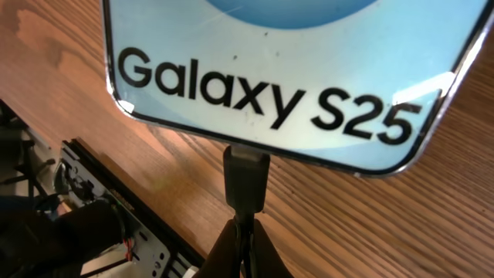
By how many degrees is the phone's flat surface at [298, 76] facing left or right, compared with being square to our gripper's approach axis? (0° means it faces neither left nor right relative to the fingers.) 12 degrees left
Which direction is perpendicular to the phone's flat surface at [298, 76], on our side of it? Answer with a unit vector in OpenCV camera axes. (-0.21, 0.36, -0.91)
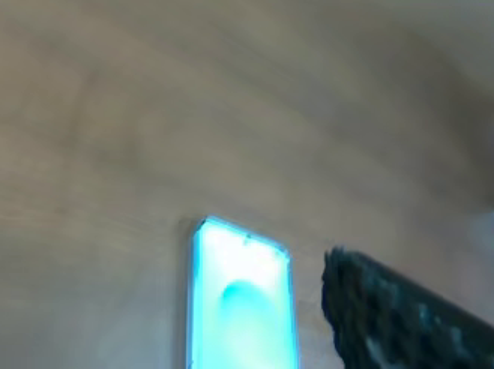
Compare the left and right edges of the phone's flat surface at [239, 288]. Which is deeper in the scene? right
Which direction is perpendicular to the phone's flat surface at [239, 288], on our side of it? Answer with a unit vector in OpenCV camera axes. (0.73, -0.30, -0.62)
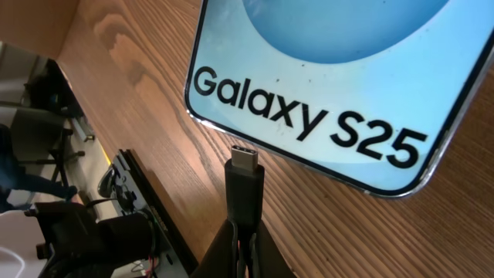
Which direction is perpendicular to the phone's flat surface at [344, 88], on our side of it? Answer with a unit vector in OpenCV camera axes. (-0.46, 0.13, -0.88)
